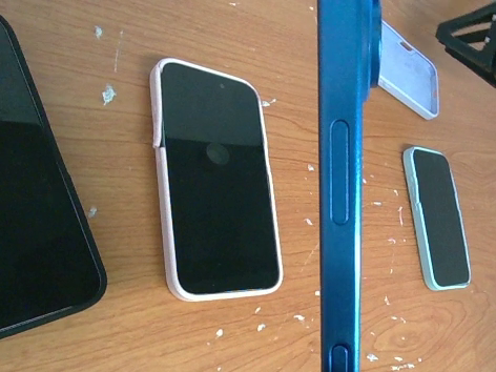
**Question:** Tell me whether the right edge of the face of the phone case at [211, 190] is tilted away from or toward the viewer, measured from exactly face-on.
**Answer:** Away from the viewer.

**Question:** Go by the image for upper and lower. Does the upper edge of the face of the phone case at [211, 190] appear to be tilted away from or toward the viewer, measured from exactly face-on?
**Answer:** Away from the viewer.

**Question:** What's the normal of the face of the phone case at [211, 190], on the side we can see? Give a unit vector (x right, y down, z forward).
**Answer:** x=0.52, y=-0.31, z=-0.80

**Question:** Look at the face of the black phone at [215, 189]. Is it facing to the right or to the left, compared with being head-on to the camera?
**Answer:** To the right.

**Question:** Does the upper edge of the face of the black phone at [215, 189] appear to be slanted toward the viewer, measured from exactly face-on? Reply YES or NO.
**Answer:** NO

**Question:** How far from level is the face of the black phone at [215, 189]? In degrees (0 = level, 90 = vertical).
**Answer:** 1°.

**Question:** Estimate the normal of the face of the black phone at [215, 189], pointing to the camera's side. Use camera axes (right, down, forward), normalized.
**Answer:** x=0.52, y=-0.31, z=-0.80

